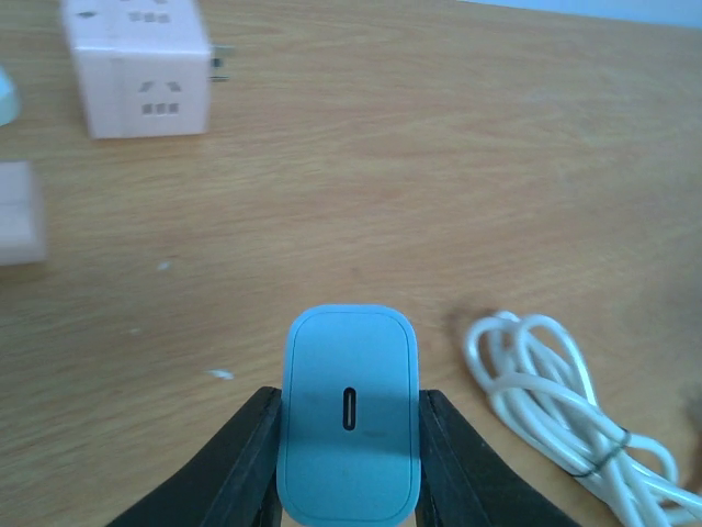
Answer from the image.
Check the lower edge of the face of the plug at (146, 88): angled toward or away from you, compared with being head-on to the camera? away
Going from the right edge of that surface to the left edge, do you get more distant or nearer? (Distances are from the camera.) nearer
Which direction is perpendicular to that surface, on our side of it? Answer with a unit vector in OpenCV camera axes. [0.37, 0.86, -0.35]
